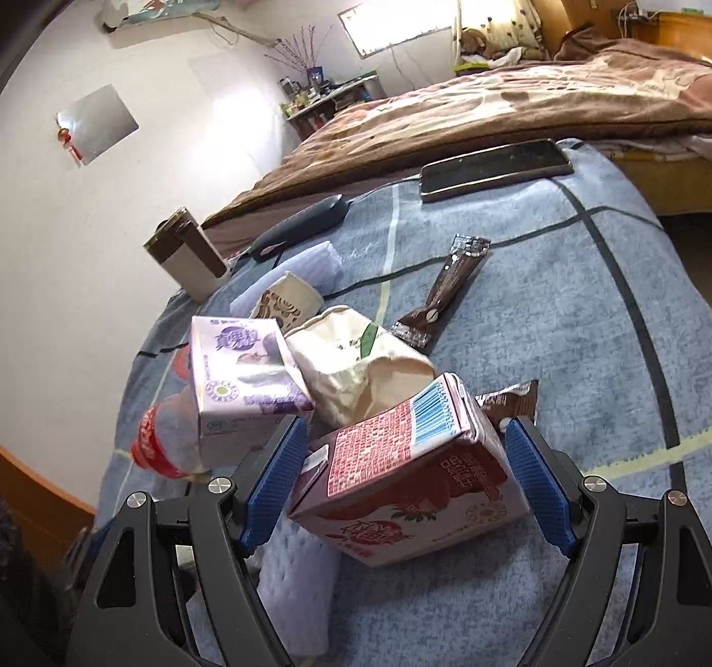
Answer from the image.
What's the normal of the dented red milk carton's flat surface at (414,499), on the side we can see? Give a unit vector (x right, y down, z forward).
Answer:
x=-0.05, y=0.37, z=-0.93
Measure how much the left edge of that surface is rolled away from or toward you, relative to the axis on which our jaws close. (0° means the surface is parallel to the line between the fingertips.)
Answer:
5 degrees toward
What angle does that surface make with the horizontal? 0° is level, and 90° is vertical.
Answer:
67 degrees
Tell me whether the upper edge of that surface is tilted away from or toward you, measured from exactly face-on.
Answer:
toward
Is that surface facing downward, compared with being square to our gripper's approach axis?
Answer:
yep
